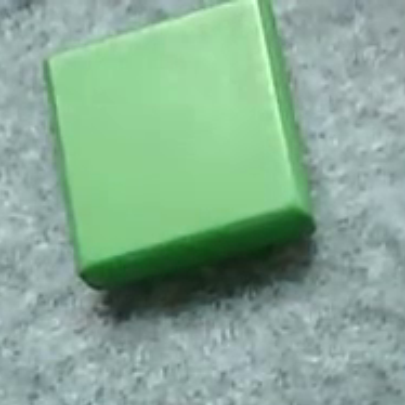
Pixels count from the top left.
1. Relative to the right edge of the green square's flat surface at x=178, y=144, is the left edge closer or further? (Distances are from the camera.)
further
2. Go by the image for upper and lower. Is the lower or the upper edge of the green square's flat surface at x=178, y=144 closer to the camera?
lower
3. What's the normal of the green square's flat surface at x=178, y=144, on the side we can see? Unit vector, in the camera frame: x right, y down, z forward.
(-0.24, -0.41, -0.88)
